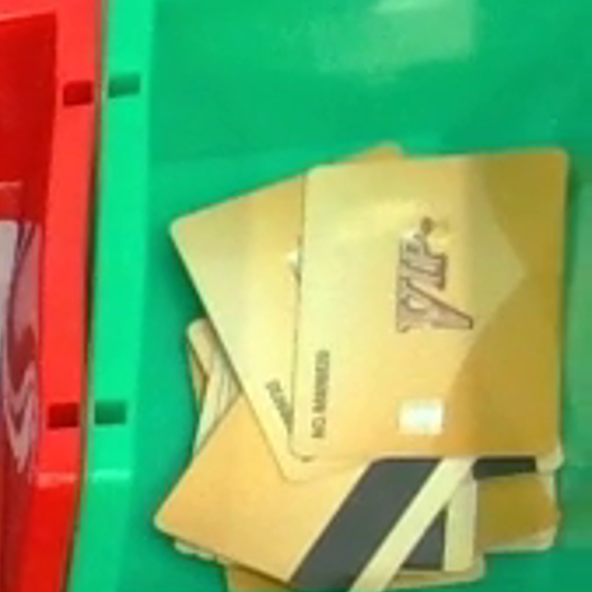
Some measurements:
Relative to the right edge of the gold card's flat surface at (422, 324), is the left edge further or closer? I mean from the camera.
Closer
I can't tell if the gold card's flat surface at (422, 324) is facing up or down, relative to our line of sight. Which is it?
Up
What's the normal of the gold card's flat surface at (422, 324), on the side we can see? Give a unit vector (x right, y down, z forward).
[0.18, -0.46, -0.87]
